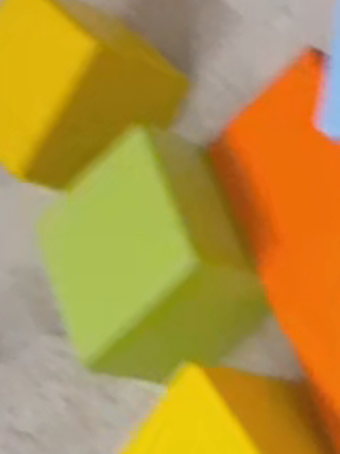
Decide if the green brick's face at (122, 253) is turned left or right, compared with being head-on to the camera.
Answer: Left
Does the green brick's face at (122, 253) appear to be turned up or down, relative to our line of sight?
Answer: Up
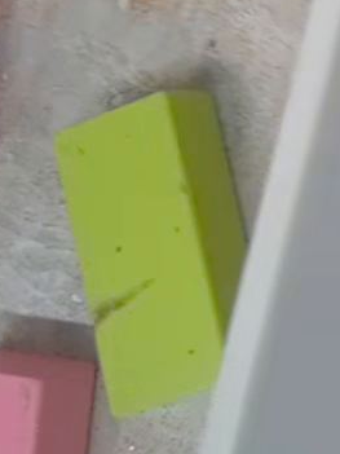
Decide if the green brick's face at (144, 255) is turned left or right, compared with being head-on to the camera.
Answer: Left
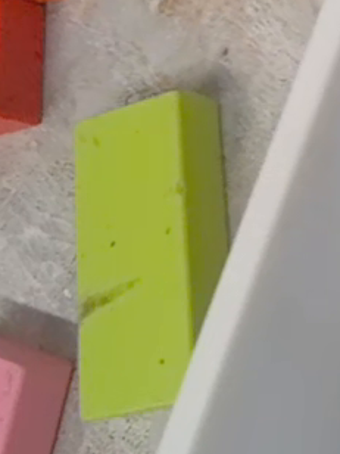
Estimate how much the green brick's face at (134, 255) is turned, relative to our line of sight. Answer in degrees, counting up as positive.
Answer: 4
